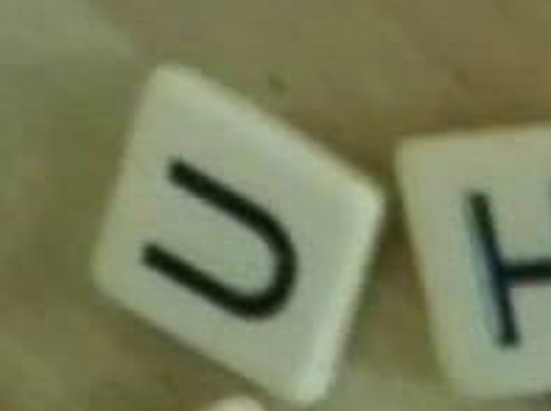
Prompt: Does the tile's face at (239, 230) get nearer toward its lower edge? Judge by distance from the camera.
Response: no

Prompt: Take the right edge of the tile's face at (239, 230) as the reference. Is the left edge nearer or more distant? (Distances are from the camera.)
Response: more distant

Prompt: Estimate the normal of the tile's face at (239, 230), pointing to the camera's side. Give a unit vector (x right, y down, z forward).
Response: (-0.48, 0.12, -0.87)

